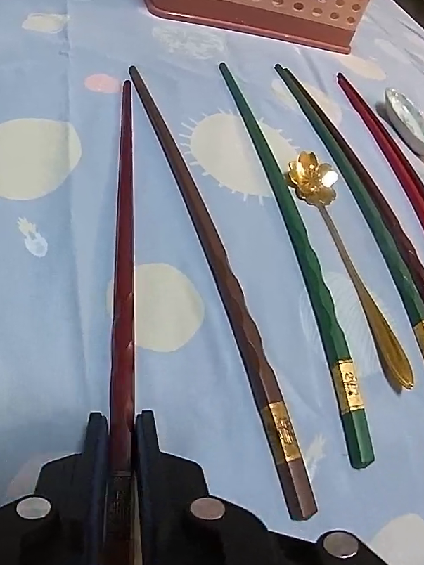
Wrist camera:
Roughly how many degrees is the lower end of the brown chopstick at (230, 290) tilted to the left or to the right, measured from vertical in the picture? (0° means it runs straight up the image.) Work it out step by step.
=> Ends: lower (305, 519); upper (132, 69)
Result: Right by 21 deg
